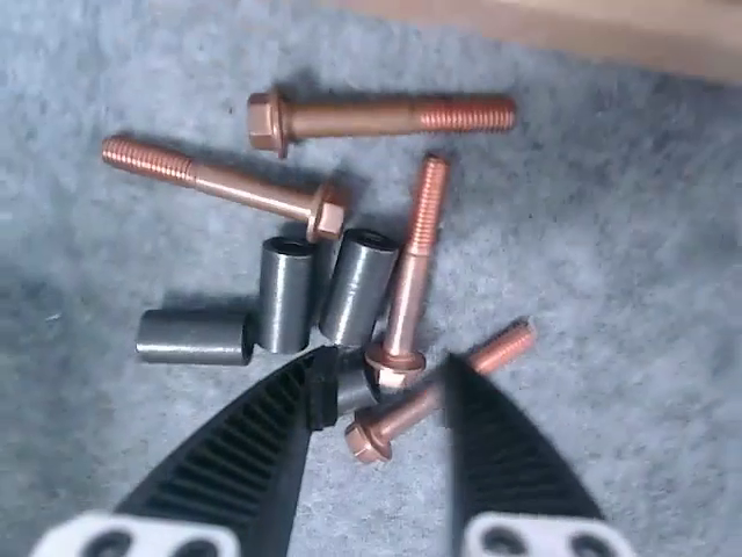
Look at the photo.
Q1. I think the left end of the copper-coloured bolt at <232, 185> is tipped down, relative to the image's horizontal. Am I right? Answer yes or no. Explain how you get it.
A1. Ends: left <101, 147>; right <344, 218>
Result: no

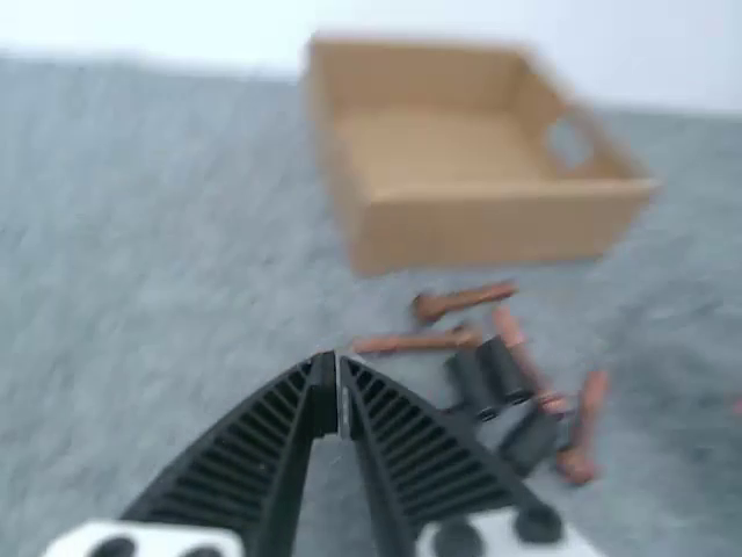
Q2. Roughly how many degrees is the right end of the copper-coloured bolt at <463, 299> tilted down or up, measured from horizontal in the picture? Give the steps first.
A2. Ends: right <516, 287>; left <413, 311>
Result: up by 13°

